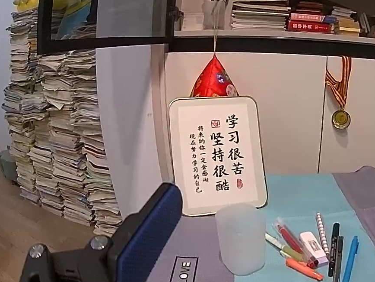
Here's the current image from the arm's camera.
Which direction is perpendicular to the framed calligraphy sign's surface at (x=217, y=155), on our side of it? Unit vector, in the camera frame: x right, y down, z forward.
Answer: x=-0.01, y=-0.08, z=-1.00
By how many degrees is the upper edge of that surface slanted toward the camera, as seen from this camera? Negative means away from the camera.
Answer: -2
